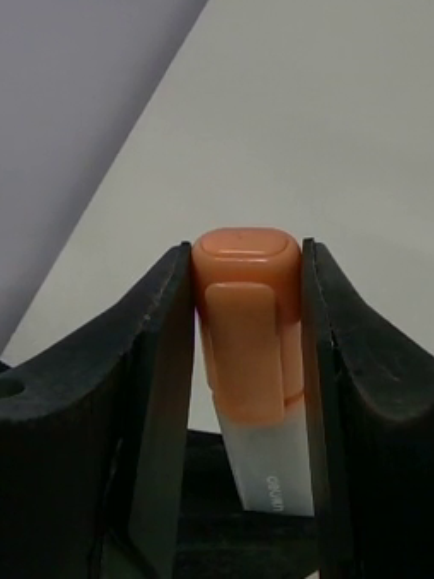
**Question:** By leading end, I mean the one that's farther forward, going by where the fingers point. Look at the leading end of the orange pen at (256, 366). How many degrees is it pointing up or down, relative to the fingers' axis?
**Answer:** up by 72°

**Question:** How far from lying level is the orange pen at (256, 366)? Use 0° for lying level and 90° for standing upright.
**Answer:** 49°

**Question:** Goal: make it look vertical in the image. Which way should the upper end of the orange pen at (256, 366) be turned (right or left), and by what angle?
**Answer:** turn it right by 7°

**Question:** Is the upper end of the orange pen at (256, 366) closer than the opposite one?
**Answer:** yes

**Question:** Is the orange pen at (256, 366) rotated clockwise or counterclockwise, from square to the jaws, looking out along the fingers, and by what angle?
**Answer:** counterclockwise by 4°

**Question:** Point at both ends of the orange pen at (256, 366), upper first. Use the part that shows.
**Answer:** (238, 227) and (276, 519)

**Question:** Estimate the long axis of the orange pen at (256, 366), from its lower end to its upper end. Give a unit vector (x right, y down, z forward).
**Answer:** x=-0.12, y=-0.74, z=-0.66

